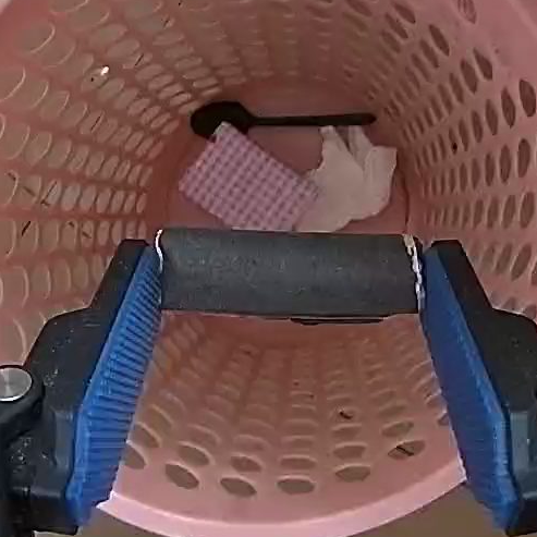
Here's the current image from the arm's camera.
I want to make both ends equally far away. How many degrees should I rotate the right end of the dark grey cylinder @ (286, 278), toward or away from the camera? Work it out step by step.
Ends: right (418, 285); left (155, 266)
Axis, left to right (right, down, forward): x=0.99, y=0.08, z=-0.11
Result: turn it away from the camera by 5°
